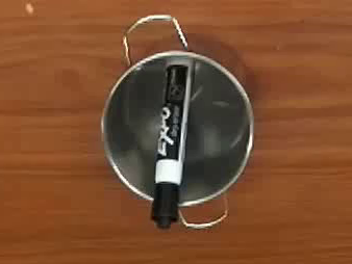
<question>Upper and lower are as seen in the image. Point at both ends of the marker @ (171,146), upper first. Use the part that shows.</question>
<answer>(180,58) and (163,228)</answer>
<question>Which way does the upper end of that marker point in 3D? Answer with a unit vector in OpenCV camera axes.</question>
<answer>(0.08, -0.90, 0.44)</answer>
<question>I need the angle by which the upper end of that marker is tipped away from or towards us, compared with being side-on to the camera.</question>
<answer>25 deg away.</answer>
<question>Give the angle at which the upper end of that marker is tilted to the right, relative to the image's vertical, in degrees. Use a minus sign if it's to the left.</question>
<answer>6</answer>
